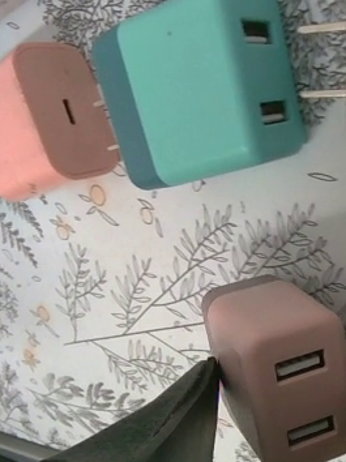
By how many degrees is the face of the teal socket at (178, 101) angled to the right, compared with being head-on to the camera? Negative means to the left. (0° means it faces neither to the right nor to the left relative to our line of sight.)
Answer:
-41
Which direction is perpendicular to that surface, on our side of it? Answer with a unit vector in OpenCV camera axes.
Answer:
[-0.66, 0.27, -0.70]
